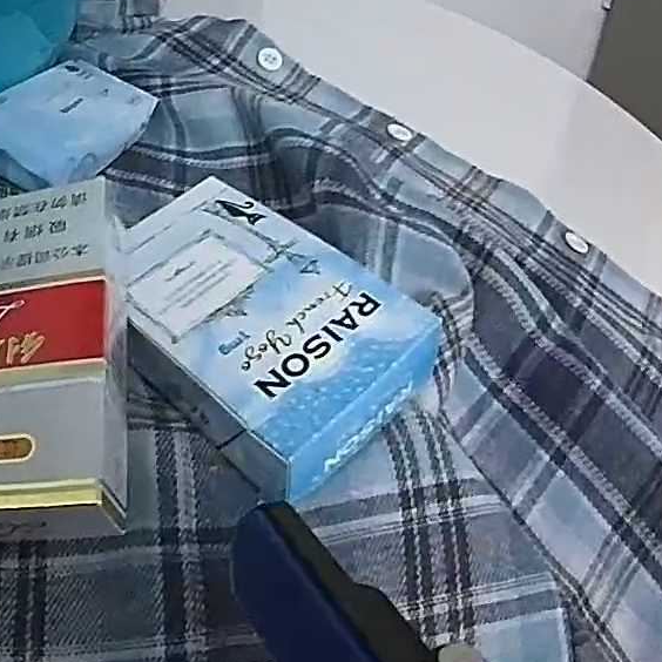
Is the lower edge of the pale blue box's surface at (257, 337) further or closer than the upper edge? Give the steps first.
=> Normal (right, down, forward): (0.07, -0.67, -0.74)
Result: closer
